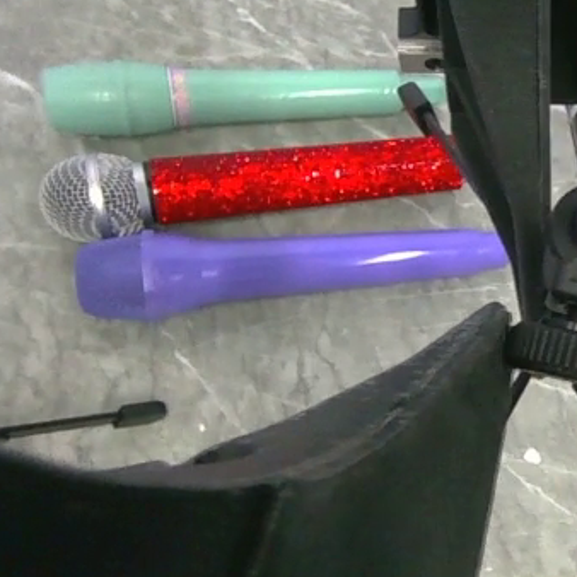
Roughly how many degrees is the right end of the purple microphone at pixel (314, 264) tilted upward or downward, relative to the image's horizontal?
5° upward.
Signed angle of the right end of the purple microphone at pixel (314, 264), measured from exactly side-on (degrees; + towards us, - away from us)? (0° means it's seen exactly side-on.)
-9
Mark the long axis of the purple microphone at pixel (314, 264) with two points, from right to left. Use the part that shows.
(507, 249) and (75, 283)
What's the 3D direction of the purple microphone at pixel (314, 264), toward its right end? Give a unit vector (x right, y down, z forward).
[0.99, -0.09, 0.12]
